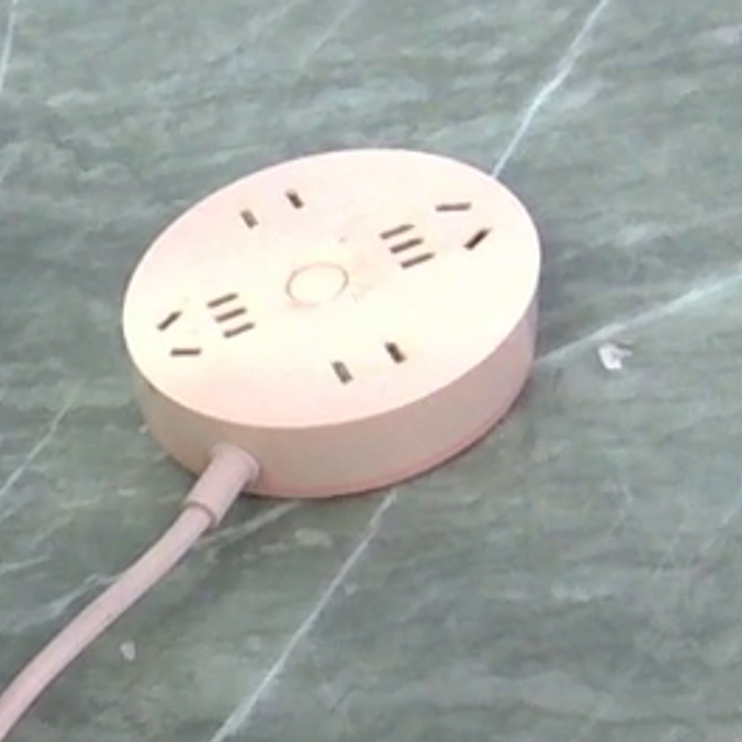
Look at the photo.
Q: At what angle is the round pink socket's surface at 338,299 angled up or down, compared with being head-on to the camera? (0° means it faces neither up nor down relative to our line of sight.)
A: 44 deg up
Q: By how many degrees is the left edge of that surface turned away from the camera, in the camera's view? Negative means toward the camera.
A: 6
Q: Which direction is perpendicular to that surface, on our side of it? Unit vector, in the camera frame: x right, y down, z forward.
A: [-0.05, -0.66, -0.75]
